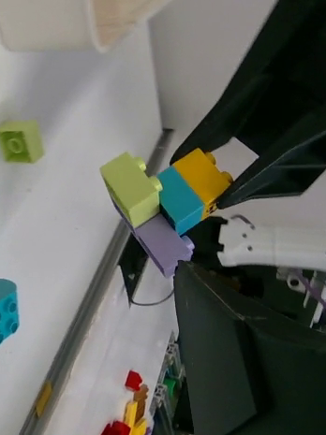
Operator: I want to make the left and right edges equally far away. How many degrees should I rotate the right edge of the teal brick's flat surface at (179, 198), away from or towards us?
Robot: turn it towards us by 3 deg
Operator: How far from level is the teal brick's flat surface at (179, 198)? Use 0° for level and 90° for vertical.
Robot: 76 deg
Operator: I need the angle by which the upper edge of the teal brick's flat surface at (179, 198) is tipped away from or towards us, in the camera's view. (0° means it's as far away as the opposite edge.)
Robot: away by 20 deg
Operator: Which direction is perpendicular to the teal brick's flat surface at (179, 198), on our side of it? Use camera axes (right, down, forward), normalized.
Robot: x=0.02, y=-0.30, z=-0.95
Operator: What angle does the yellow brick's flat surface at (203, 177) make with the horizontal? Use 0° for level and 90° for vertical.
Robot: 78 deg
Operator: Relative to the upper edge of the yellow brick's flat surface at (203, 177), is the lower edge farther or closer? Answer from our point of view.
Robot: closer
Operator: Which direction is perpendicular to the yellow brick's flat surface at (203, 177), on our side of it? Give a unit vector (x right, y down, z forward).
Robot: x=0.00, y=-0.31, z=-0.95
